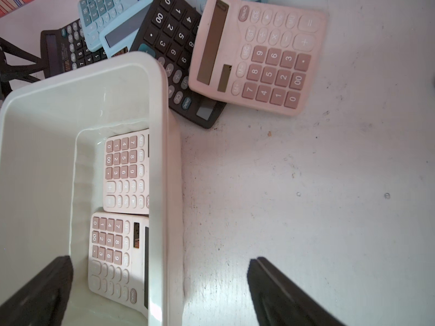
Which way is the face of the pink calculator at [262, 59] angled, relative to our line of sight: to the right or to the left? to the right
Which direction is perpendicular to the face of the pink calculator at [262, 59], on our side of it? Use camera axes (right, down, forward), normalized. x=0.14, y=-0.01, z=-0.99
